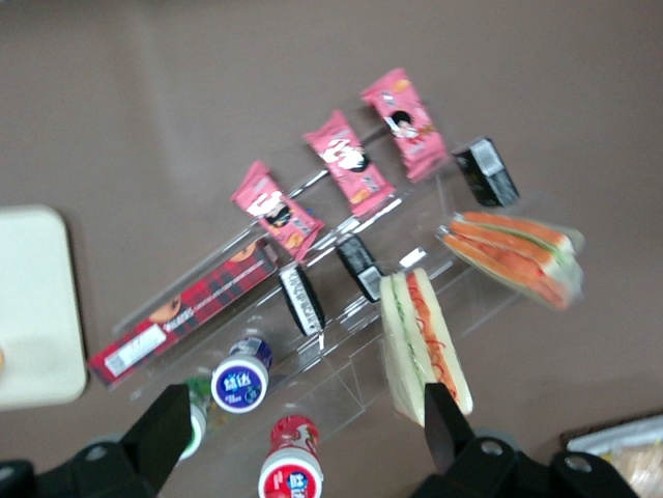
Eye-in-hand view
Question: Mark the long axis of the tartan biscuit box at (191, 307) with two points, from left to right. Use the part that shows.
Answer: (97, 376) and (272, 249)

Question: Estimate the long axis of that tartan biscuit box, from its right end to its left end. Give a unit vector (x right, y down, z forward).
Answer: x=-0.81, y=0.59, z=0.03

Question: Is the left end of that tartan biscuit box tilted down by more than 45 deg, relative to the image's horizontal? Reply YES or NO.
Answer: NO

